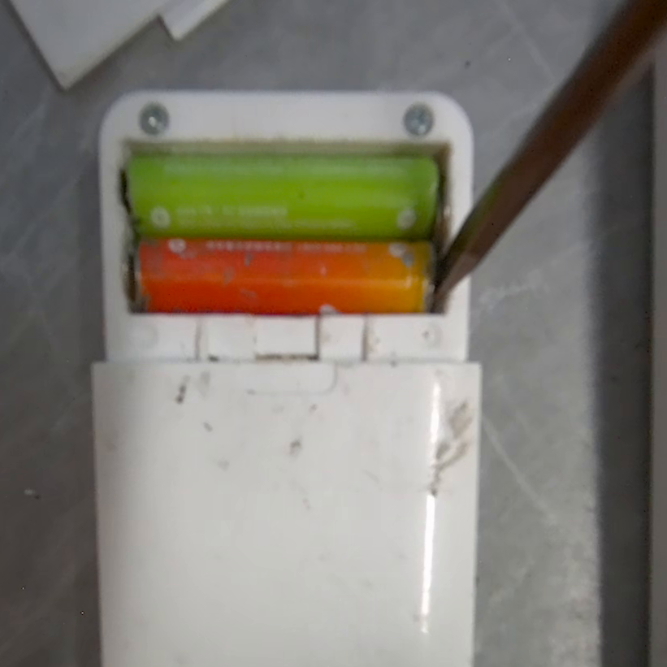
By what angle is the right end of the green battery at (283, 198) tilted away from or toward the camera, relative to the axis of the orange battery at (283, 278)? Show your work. Ends: right (439, 198); left (126, 198)
Axis, left to right (right, down, forward): x=0.99, y=0.00, z=0.11
Other ends: right (431, 284); left (132, 272)
Other axis, left to right: x=1.00, y=0.05, z=0.07
Result: Away by 2°.
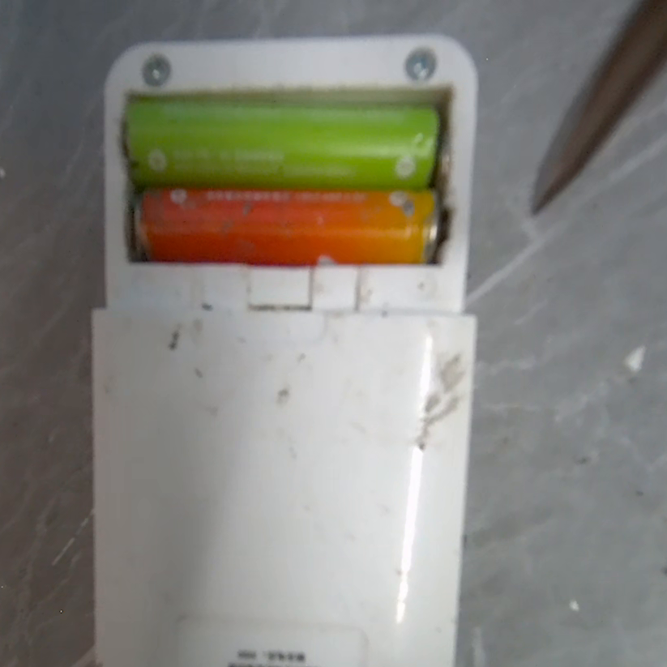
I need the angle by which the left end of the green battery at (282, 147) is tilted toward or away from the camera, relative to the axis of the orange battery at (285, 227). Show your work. Ends: left (125, 143); right (439, 151)
Axis, right to left (right, down, forward): x=-1.00, y=-0.06, z=-0.03
Other ends: left (134, 230); right (438, 225)
Other axis, right to left: x=-1.00, y=-0.01, z=-0.03
Result: Away by 1°.
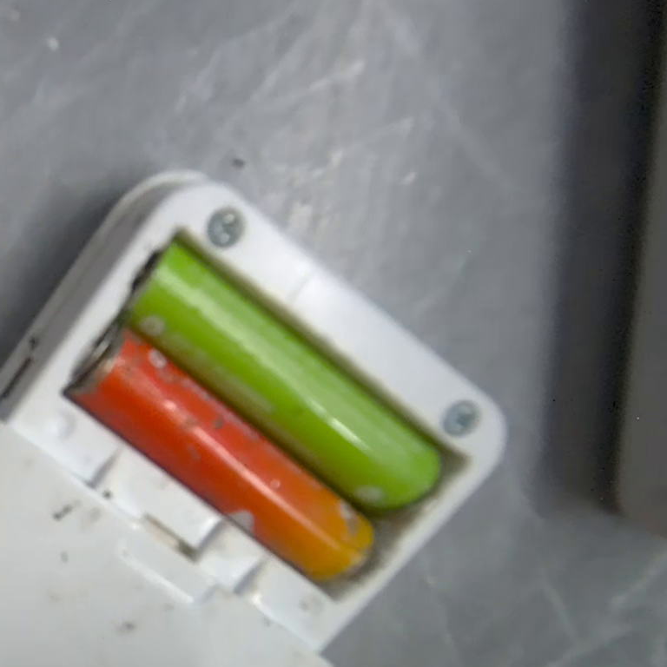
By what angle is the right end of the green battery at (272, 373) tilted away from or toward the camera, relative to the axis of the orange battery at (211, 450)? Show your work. Ends: right (421, 496); left (147, 271)
Axis, left to right (right, down, forward): x=0.62, y=0.62, z=0.48
Other ends: right (356, 567); left (91, 354)
Other axis, left to right: x=0.62, y=0.62, z=0.48
Result: 0°.
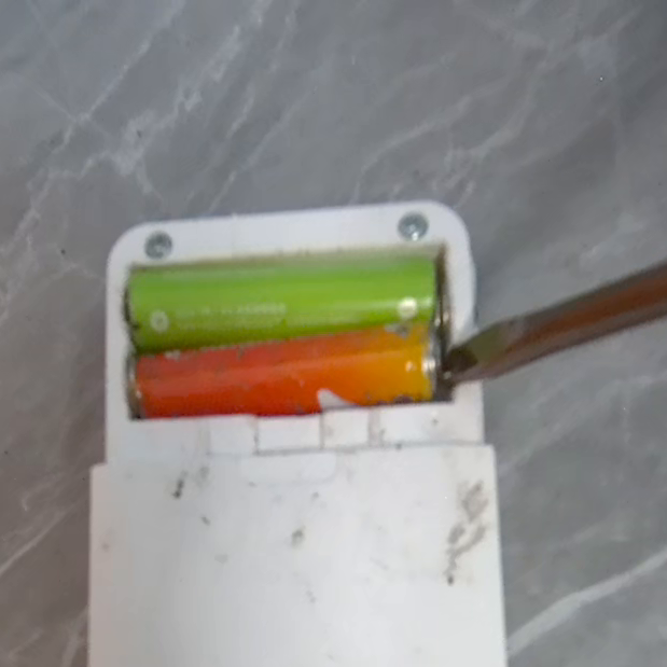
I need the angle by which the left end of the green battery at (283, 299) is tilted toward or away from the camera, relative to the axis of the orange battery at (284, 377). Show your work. Ends: left (127, 316); right (440, 282)
Axis, right to left (right, down, forward): x=-1.00, y=0.09, z=0.00
Other ends: left (130, 392); right (437, 362)
Other axis, right to left: x=-1.00, y=0.09, z=0.04
Result: Toward by 2°.
